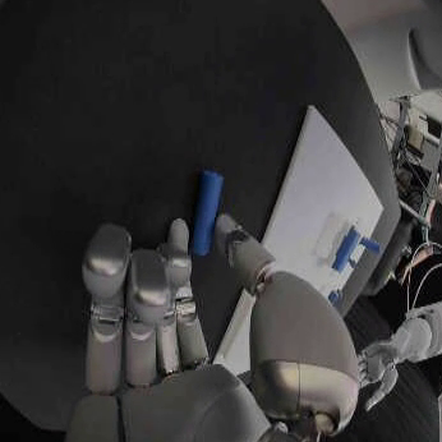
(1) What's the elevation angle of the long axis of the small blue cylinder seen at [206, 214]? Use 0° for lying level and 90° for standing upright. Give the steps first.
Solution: Ends: upper [213, 171]; lower [199, 255]
Axis, lower to upper (right, down, forward): (0.23, -0.90, -0.37)
Up: (0.41, 0.41, -0.81)
Result: 1 deg.
